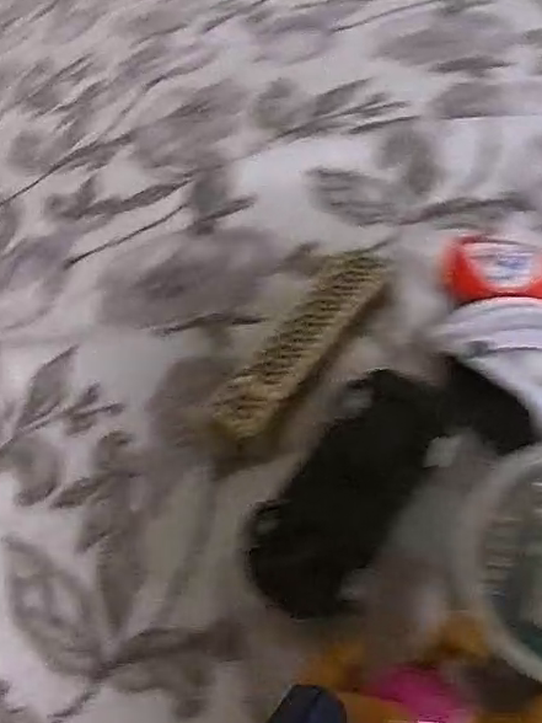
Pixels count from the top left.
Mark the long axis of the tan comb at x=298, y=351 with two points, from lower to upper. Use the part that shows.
x=222, y=450 and x=379, y=255
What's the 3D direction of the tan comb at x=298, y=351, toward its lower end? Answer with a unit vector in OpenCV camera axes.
(-0.60, 0.72, -0.36)
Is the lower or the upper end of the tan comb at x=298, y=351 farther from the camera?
upper
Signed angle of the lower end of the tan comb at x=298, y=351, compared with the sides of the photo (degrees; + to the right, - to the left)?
-39
